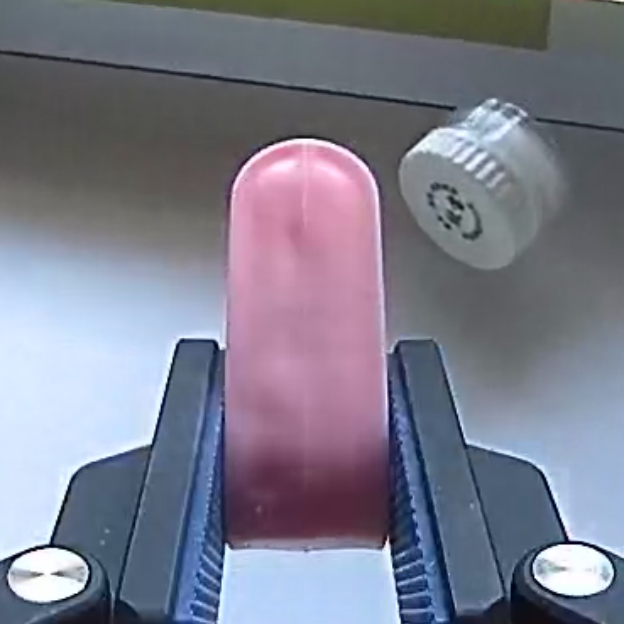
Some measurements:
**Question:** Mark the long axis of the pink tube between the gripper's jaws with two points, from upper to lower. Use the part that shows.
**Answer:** <303, 141> and <306, 547>

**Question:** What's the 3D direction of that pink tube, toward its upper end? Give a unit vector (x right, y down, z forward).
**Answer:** [-0.01, -0.95, 0.31]

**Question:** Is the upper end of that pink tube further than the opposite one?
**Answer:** yes

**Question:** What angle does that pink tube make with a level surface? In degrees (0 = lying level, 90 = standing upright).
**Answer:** 14°

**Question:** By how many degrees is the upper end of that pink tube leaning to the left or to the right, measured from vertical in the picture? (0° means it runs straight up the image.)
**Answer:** 0°

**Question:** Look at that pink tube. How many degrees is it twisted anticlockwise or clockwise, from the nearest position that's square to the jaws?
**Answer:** 0°

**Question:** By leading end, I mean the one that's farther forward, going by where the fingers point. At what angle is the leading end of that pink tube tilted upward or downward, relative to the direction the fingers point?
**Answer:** up by 46°

